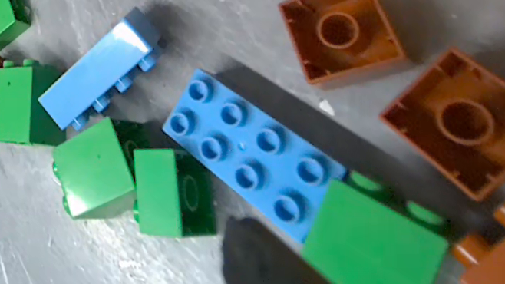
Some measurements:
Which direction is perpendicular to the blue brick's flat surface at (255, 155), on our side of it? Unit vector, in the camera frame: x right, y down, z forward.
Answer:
x=-0.33, y=-0.07, z=-0.94
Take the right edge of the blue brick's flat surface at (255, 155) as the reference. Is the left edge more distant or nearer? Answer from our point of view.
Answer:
More distant
